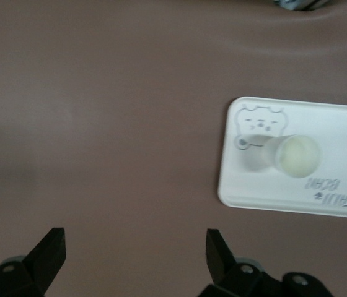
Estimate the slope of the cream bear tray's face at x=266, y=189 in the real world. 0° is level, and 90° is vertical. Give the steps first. Normal (right, down, forward): (0.09, 0.09, -0.99)
Up: (0.07, 0.10, -0.99)
Result: 1 degree
